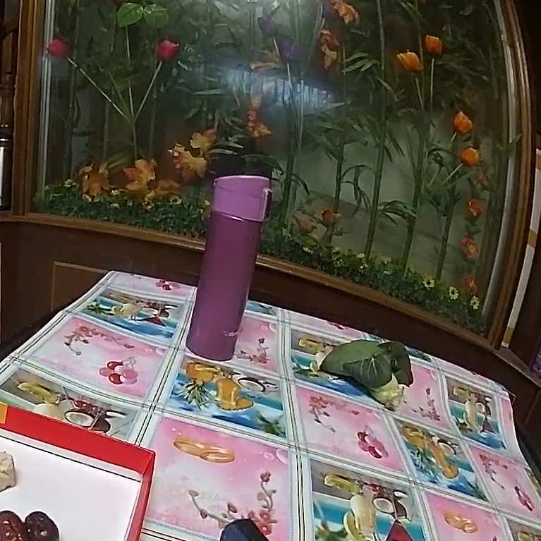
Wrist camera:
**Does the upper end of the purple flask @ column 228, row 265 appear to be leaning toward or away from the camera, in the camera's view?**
toward the camera

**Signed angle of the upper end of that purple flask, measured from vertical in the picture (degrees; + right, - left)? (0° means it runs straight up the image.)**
11

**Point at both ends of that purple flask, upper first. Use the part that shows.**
column 245, row 171 and column 206, row 359

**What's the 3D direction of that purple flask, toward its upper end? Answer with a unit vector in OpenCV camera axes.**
(0.26, -0.95, -0.17)

